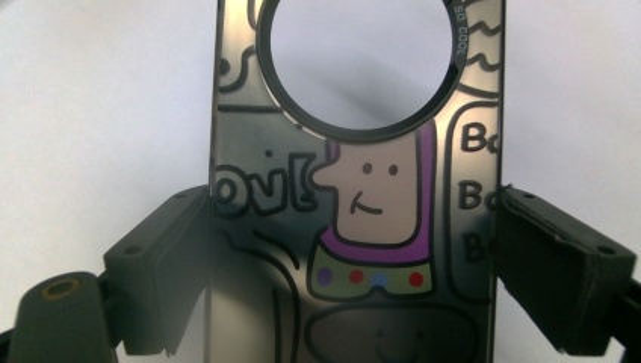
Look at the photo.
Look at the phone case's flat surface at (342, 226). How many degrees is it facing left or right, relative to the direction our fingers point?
1° left.
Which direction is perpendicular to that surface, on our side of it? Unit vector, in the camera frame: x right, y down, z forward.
x=-0.01, y=0.00, z=-1.00
